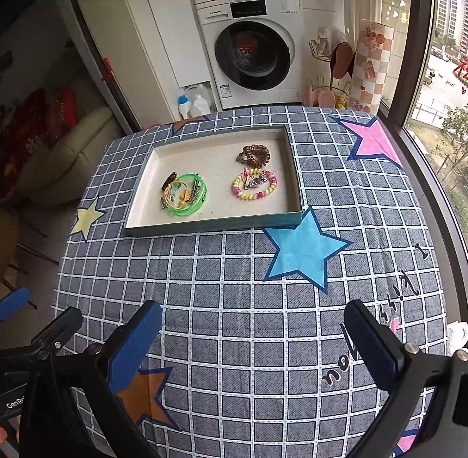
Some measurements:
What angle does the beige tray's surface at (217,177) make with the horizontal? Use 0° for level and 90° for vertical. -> 0 degrees
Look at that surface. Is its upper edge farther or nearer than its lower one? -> farther
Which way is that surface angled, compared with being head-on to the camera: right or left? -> left
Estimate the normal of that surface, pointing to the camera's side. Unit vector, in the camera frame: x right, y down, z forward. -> (-0.20, -0.47, -0.86)
